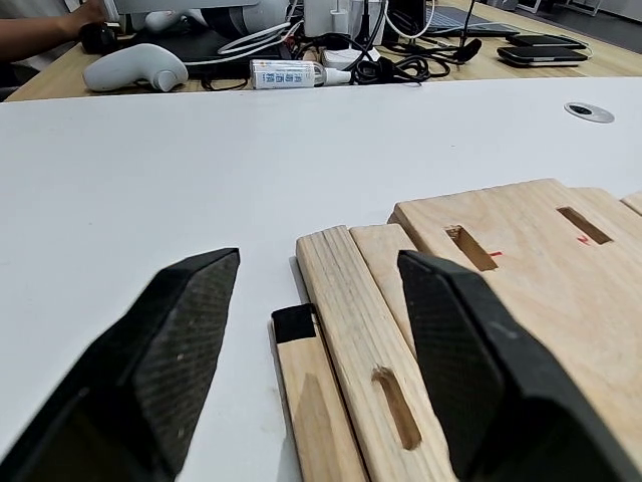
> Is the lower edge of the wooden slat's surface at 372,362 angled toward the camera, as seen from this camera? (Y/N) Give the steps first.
Normal (right, down, forward): [0.02, -0.71, -0.70]
Result: Y
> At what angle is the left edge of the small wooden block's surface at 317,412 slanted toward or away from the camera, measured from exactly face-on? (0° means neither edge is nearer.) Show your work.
Normal (right, down, forward): [-0.08, -0.69, -0.72]
Result: 6 degrees away
